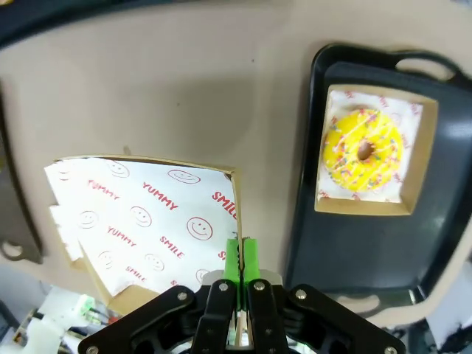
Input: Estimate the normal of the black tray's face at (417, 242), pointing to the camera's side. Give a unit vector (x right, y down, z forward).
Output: (-0.10, 0.42, -0.90)
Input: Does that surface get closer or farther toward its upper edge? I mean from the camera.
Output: Closer
